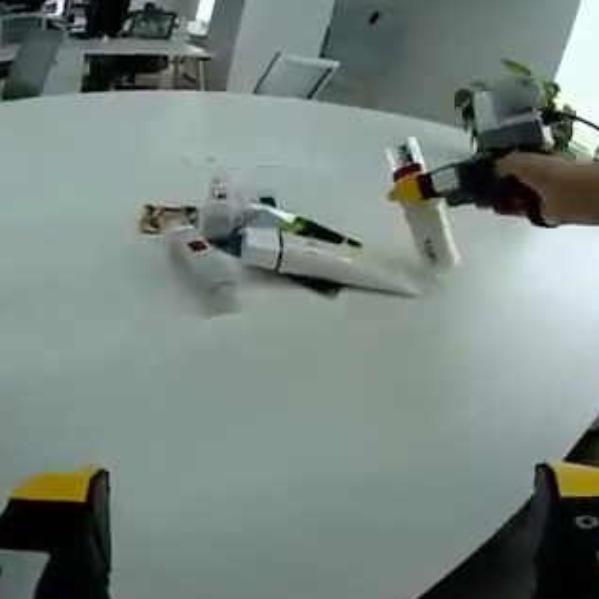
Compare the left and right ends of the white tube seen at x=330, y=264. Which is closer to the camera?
The left end.
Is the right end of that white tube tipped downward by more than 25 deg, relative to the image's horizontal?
No.
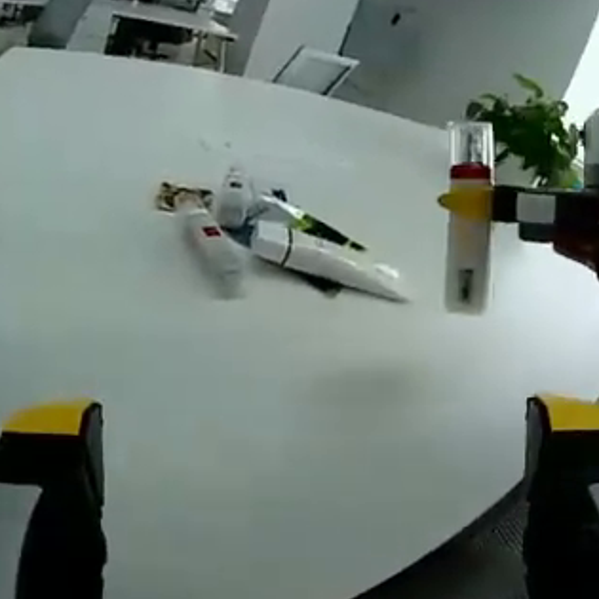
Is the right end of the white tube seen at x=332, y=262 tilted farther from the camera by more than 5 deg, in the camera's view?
Yes.
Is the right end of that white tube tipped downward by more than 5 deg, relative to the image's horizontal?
Yes.
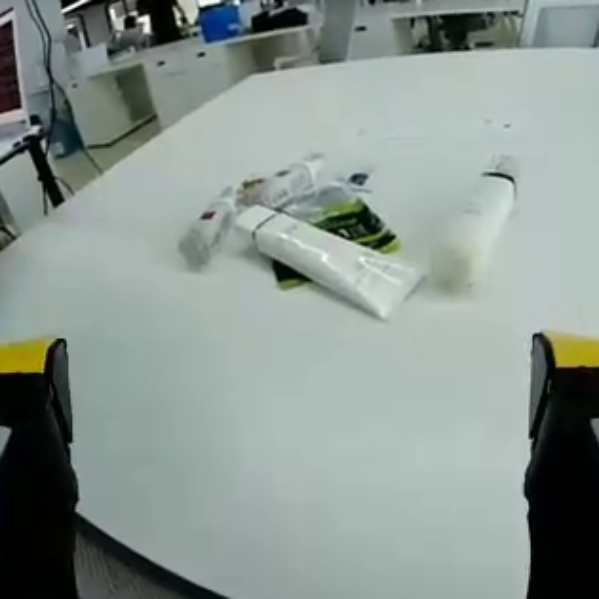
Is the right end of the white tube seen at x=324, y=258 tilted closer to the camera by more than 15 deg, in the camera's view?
Yes.
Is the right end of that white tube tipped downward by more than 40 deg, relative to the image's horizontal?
No.
